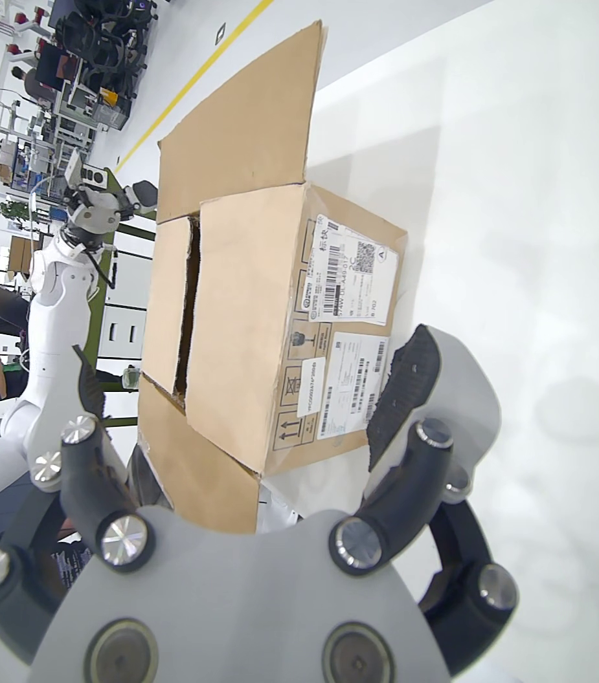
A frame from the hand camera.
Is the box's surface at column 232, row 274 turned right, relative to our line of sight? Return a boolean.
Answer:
false
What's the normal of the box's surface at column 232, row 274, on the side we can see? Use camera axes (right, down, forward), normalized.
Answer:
x=-0.69, y=0.00, z=-0.73
